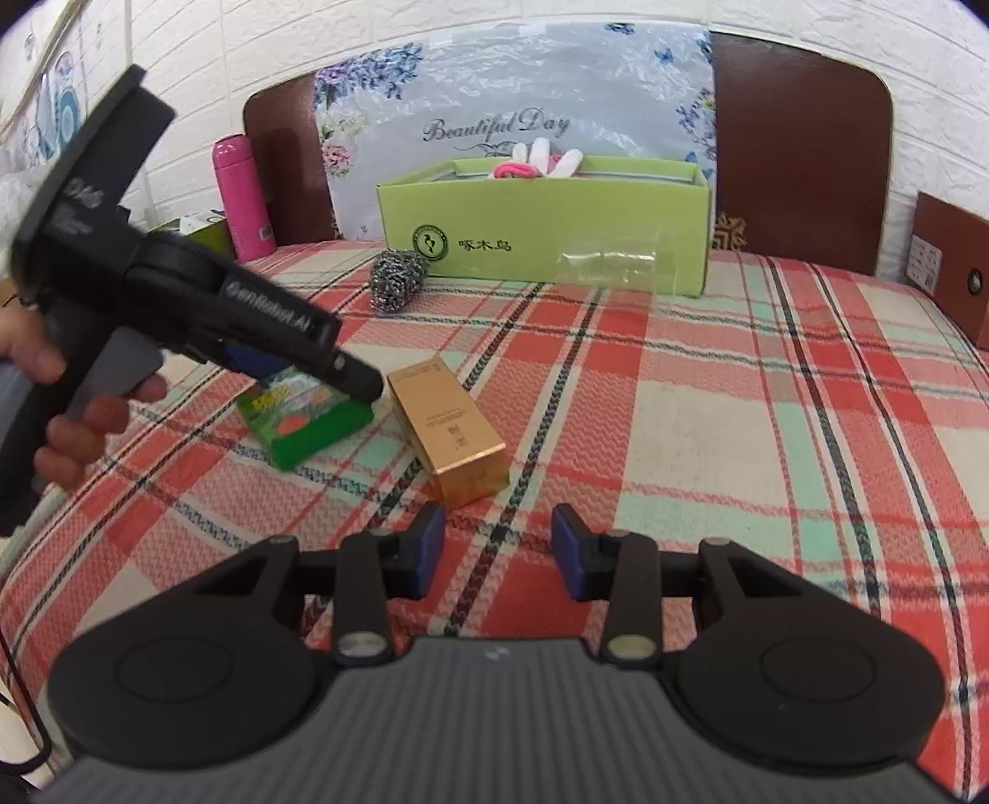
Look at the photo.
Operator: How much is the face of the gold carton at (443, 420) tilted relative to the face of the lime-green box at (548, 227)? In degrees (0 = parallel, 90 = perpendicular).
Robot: 90°
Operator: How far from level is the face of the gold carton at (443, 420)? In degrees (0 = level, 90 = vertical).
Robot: 2°
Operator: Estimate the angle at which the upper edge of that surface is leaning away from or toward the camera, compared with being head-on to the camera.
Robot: Away by 51°
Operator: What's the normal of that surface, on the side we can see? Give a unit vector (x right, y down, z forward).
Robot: [-0.10, -0.79, -0.61]
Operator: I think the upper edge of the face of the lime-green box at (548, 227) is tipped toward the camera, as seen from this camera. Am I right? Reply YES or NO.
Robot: YES
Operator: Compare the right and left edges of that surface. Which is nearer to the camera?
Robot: Right
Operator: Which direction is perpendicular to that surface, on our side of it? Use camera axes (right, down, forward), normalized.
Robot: [-0.36, 0.60, -0.72]
